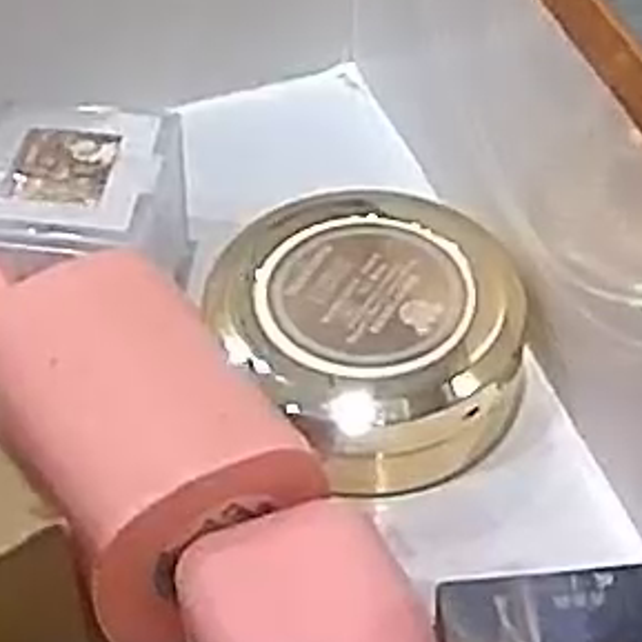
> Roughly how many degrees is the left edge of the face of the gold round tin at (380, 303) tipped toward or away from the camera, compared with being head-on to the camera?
2 degrees toward
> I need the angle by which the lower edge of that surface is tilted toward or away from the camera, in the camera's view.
42 degrees toward
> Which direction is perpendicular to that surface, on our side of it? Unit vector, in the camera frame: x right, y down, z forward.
(0.00, -0.66, -0.75)
